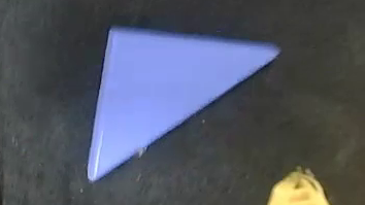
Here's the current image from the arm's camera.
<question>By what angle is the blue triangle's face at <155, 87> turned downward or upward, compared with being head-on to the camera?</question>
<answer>down by 6°</answer>
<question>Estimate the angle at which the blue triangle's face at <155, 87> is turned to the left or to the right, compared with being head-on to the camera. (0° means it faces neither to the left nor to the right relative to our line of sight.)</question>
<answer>right by 11°</answer>
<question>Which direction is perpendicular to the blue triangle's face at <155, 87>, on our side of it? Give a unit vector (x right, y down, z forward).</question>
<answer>(0.24, 0.13, -0.96)</answer>
